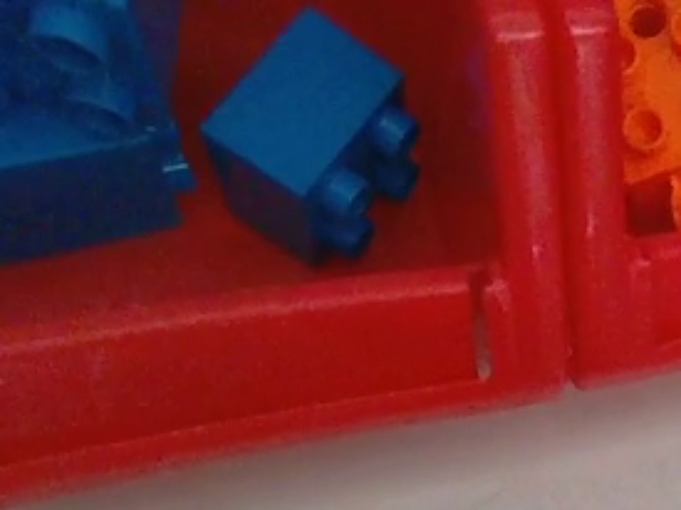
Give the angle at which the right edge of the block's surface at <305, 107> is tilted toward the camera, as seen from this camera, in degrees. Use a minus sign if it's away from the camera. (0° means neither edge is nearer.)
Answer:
4
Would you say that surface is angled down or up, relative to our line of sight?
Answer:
up
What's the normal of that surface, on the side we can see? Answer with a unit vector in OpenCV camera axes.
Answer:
x=-0.06, y=-0.36, z=-0.93
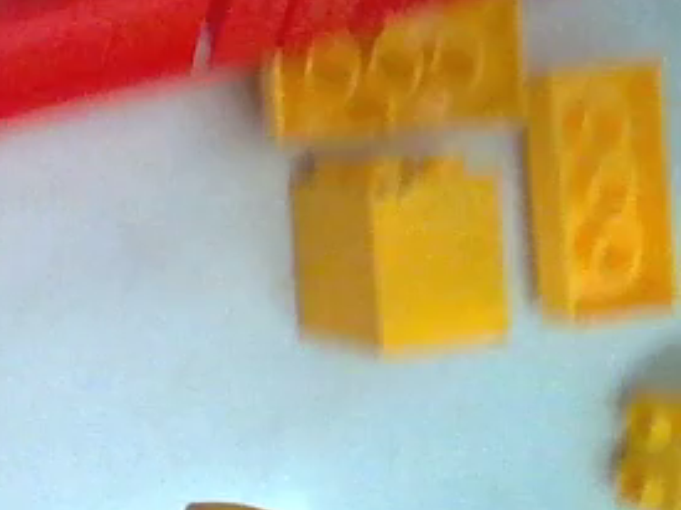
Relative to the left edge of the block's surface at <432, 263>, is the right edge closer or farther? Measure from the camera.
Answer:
farther
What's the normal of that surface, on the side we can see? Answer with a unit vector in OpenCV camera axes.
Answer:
x=0.55, y=0.06, z=-0.83
